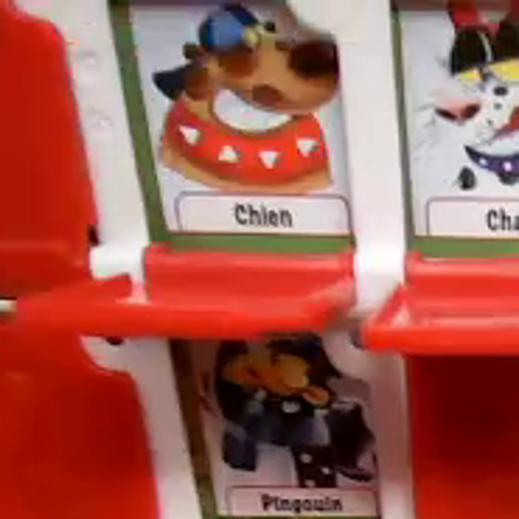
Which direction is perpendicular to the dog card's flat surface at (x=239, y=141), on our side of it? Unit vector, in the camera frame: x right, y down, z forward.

x=-0.26, y=0.17, z=-0.95

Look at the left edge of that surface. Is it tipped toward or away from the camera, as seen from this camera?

away from the camera

